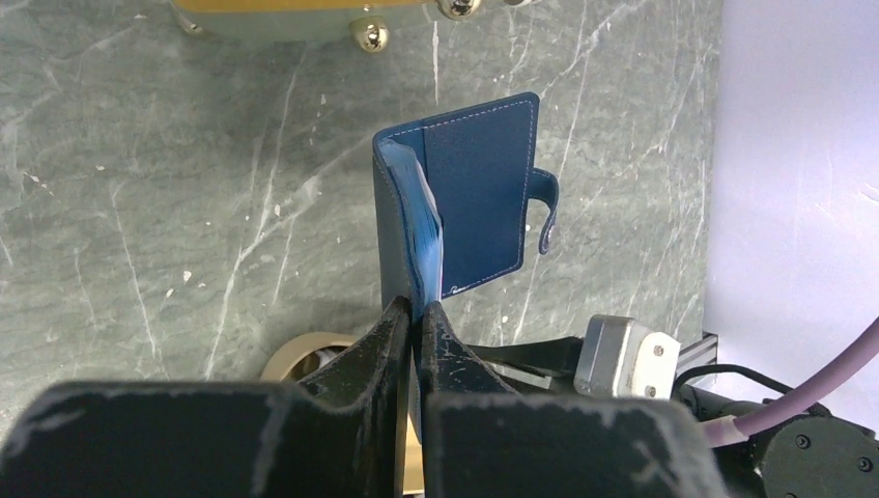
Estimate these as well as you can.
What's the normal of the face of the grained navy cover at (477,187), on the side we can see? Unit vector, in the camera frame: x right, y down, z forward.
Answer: x=0.47, y=0.43, z=-0.77
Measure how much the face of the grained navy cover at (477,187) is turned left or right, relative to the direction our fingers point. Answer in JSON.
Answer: {"direction": "right", "degrees": 30}
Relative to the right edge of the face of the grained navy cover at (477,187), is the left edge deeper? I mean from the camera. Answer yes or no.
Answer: no
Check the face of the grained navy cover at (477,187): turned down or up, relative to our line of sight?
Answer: down
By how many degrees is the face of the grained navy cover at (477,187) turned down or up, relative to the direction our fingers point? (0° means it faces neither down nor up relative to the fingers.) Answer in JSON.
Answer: {"direction": "up", "degrees": 21}
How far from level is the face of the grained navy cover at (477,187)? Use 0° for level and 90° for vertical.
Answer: 22°
